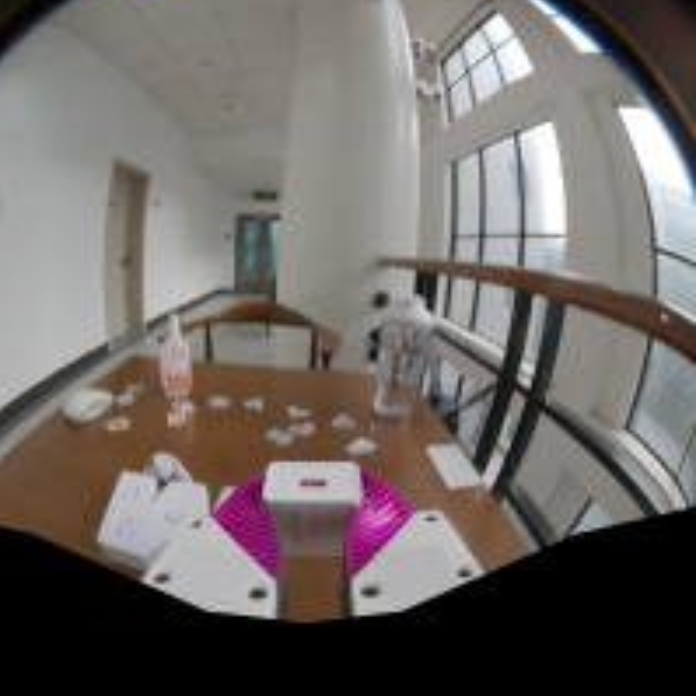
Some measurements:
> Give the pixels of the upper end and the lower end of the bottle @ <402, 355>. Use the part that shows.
<410, 294> and <391, 416>
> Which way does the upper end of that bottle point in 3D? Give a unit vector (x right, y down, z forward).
x=0.10, y=-0.96, z=-0.26
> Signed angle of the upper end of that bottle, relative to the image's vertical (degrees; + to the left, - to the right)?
-9
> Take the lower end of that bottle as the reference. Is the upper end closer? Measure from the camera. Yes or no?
yes
